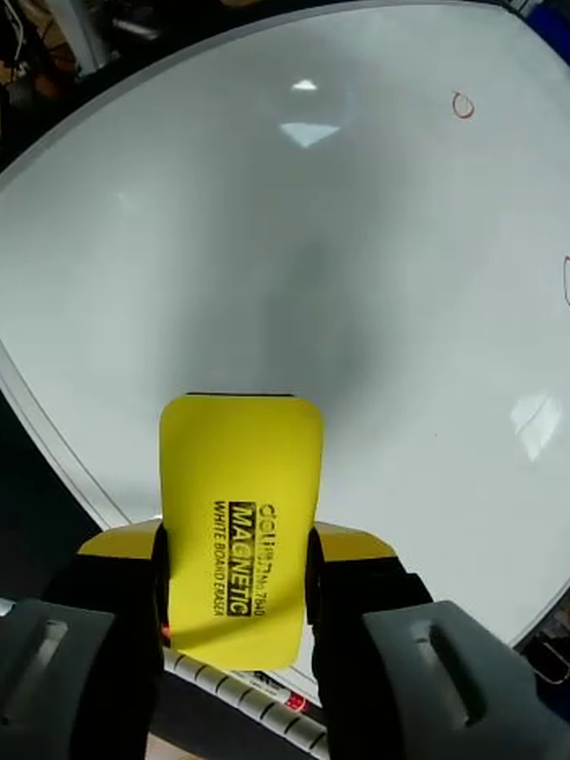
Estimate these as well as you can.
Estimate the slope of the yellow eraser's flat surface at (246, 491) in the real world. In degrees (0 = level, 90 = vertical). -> 8°
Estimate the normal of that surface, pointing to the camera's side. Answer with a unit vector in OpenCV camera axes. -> (0.17, -0.11, -0.98)
